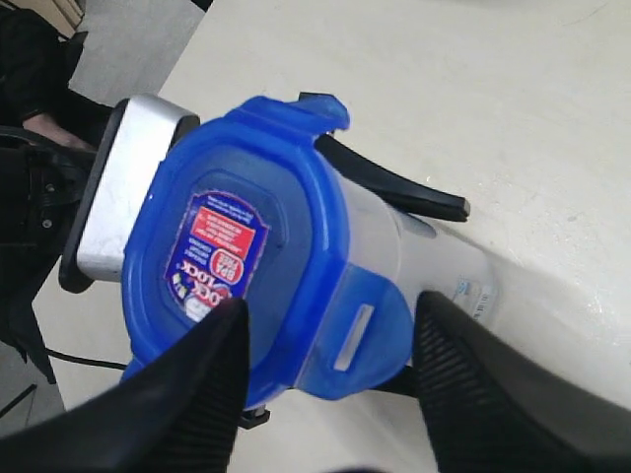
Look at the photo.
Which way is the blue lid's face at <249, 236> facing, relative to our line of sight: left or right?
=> left
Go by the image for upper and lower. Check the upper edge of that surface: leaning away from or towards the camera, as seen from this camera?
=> away
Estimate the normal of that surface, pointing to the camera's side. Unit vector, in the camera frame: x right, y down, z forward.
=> (-0.57, -0.19, -0.80)
